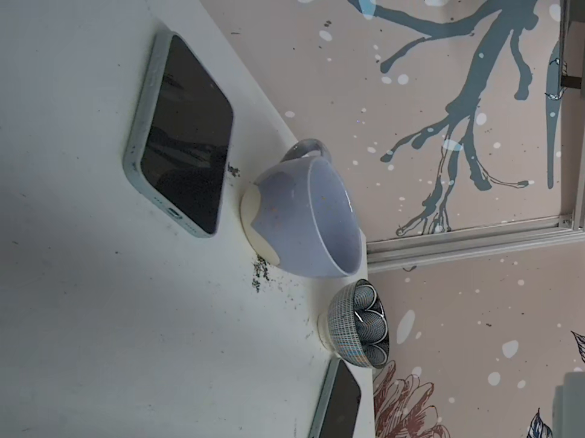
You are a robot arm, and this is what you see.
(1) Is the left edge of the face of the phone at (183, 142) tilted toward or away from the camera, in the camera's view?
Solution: toward
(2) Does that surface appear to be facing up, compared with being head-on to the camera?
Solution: yep
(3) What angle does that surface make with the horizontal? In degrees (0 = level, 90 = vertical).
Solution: 1 degree
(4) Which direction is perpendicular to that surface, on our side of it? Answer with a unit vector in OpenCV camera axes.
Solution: x=0.89, y=-0.19, z=-0.41
